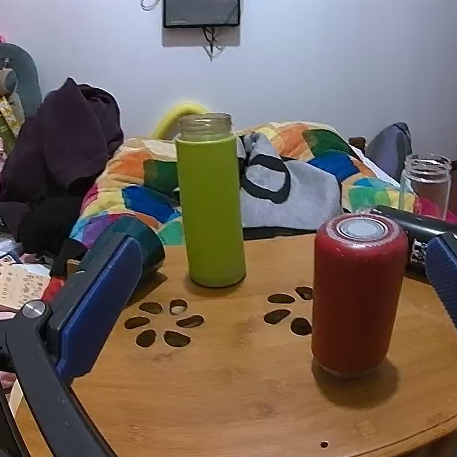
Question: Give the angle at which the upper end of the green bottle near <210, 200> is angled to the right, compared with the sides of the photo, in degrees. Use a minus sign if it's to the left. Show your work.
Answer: Ends: upper <206, 112>; lower <218, 288>
Result: -4

